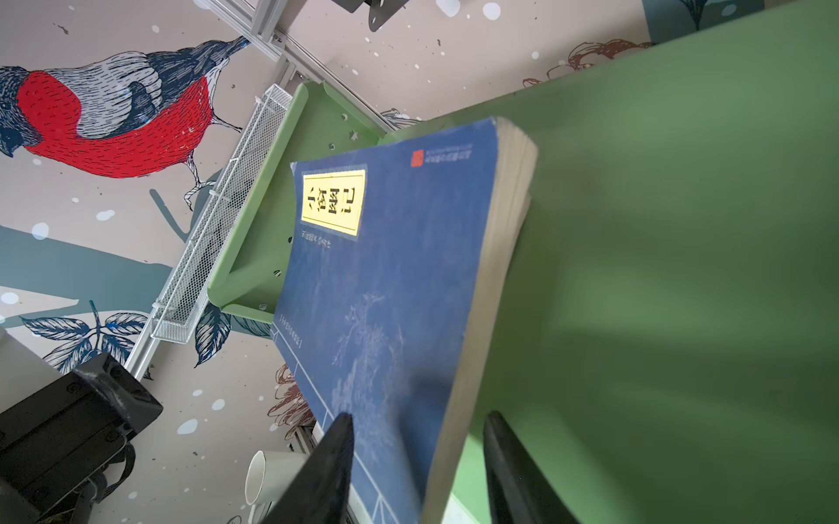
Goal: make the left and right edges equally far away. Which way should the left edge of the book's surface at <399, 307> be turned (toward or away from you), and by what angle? turn it 56 deg toward me
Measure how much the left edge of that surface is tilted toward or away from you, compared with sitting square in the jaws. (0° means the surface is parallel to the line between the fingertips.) 53 deg away from me
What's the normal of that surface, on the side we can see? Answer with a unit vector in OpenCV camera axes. x=-0.79, y=-0.13, z=-0.60
